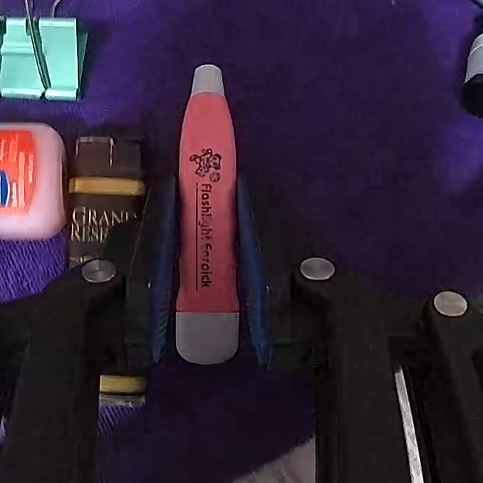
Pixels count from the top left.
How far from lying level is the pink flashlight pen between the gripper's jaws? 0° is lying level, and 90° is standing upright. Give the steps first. Ends: upper x=207, y=65; lower x=207, y=365
Axis, lower to upper (right, down, forward): (-0.03, -0.99, 0.12)
Up: (0.15, -0.16, -0.98)
Result: 2°
